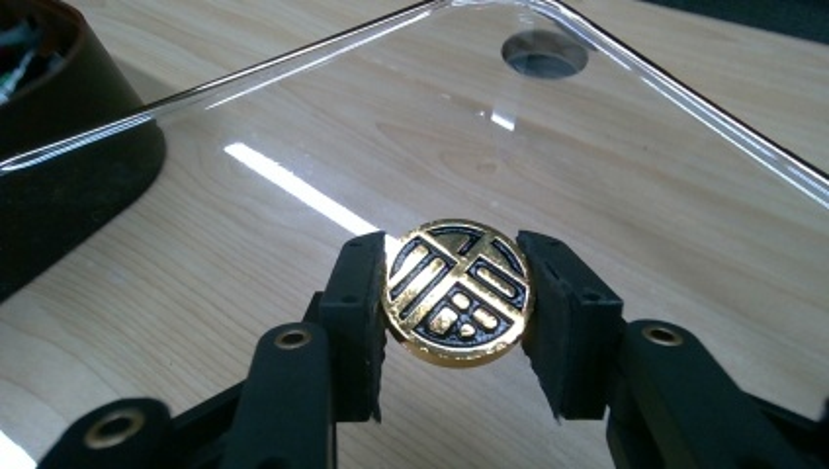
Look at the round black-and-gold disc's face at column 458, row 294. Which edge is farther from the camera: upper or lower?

the upper edge

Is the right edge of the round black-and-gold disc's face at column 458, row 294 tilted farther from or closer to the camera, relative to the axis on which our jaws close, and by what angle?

closer to the camera by 5°

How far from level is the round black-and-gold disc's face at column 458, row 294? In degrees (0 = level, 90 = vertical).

3°

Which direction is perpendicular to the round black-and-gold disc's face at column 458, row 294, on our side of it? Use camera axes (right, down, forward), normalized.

[-0.08, -0.52, -0.85]

